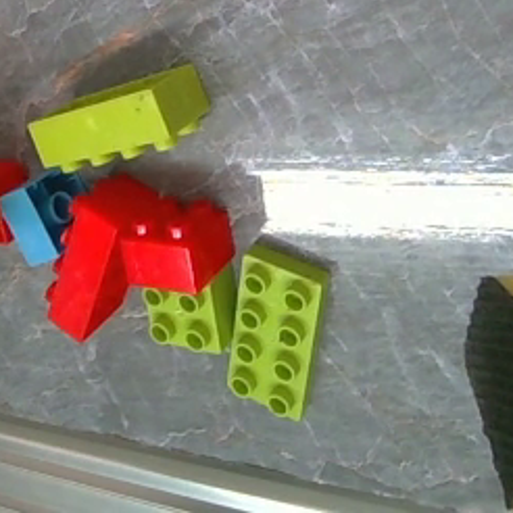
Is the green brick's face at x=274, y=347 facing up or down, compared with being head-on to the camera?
Down
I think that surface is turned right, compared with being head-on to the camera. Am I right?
No
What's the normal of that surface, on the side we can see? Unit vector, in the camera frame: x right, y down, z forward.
x=-0.41, y=0.46, z=-0.79
